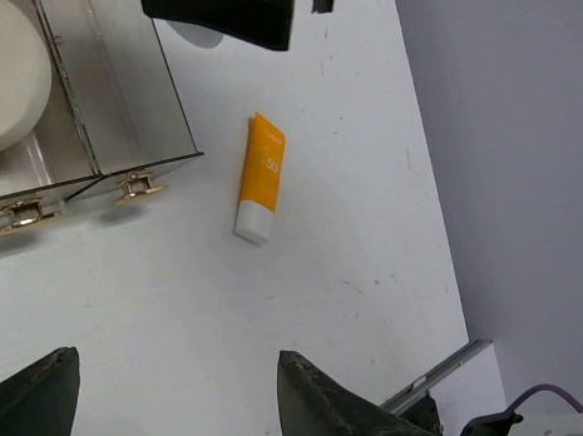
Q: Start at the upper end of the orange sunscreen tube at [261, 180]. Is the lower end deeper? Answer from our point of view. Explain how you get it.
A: Ends: lower [250, 243]; upper [271, 114]
Axis, upper to lower (right, down, forward): x=-0.11, y=0.87, z=-0.47
Result: no
